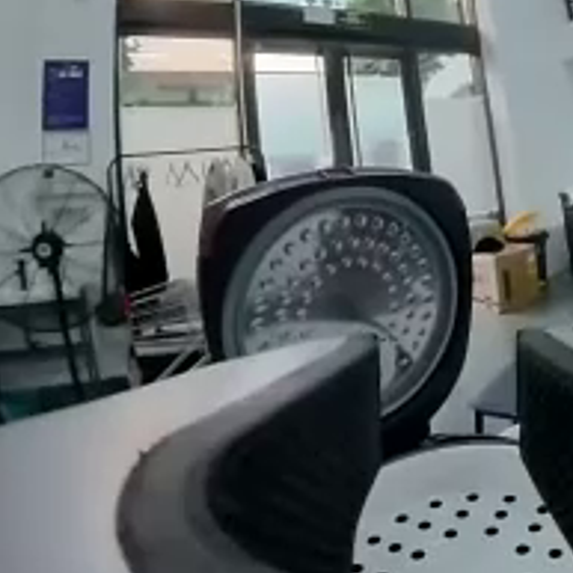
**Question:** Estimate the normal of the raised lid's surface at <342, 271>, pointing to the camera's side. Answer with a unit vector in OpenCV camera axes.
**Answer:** (0.25, 0.36, -0.90)

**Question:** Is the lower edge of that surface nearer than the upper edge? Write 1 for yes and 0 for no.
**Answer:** 0

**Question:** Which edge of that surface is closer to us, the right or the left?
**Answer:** the left edge

